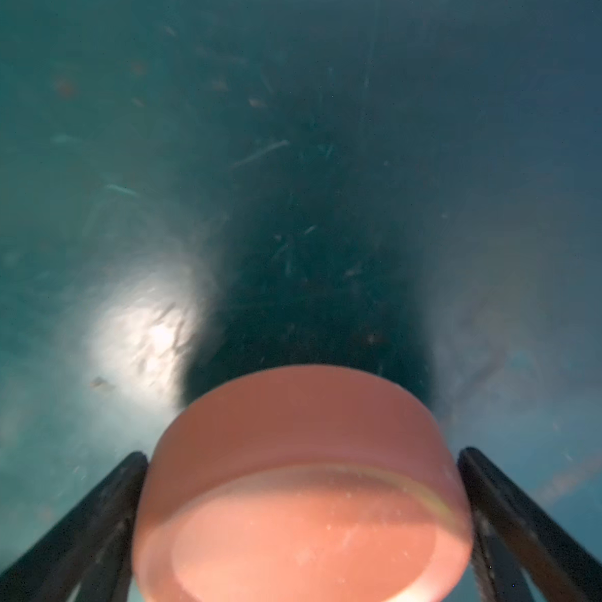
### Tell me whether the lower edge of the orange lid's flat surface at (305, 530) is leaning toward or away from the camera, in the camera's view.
away

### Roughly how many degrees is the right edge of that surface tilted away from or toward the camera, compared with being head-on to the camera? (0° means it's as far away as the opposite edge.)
away by 6 degrees

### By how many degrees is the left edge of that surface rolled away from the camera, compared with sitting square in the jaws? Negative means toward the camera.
-3

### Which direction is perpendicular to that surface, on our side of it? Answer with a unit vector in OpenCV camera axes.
(0.06, 0.44, -0.89)

